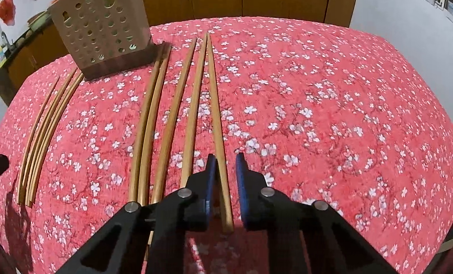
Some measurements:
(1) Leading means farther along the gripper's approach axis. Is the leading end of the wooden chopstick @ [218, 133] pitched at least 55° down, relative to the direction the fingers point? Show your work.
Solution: Ends: upper [208, 32]; lower [229, 232]
Axis, lower to upper (right, down, forward): (-0.11, -0.85, 0.52)
Fingers: (0.00, -0.37, 0.93)
Result: No.
